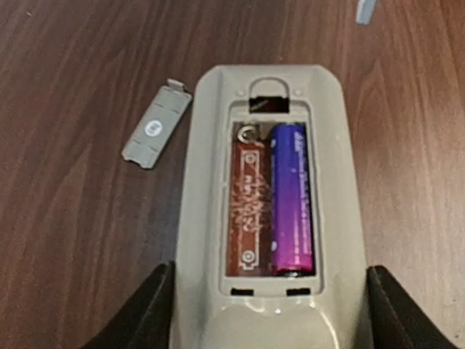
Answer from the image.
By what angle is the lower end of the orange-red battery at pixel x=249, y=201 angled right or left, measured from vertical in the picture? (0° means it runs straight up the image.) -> Left by 1°.
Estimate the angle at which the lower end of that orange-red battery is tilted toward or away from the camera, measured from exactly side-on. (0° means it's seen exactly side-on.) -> Toward by 24°.
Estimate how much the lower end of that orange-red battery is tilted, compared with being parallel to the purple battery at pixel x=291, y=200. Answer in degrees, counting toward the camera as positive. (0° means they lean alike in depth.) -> -1
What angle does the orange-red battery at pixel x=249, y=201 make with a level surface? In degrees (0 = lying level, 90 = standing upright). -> 7°.
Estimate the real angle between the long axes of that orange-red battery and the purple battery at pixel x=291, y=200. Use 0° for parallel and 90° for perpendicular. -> 1°.
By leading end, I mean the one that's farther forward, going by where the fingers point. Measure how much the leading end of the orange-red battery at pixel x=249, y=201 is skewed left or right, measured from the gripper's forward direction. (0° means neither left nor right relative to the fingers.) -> Left by 1°.
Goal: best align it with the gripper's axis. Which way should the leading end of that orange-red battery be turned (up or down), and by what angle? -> Turn it down by 25°.
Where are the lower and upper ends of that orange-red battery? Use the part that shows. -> x=248, y=277 and x=250, y=126
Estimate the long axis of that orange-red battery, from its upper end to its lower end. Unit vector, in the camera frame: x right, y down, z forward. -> x=-0.04, y=0.89, z=-0.46
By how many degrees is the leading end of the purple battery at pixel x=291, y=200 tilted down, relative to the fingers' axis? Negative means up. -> -24
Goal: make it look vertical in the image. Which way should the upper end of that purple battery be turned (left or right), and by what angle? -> Turn it right by 3°.
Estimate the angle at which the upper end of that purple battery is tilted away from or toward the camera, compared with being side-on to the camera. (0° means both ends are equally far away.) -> Away by 26°.
